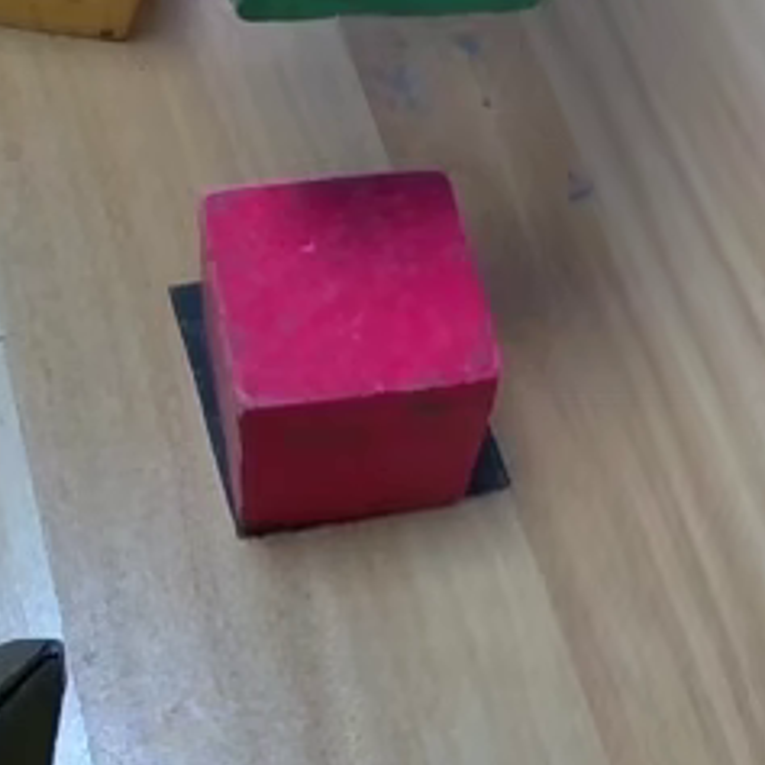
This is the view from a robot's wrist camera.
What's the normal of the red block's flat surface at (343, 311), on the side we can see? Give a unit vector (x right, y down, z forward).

(0.10, -0.54, -0.83)

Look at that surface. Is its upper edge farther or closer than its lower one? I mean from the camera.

Farther.

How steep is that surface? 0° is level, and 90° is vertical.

1 degree.

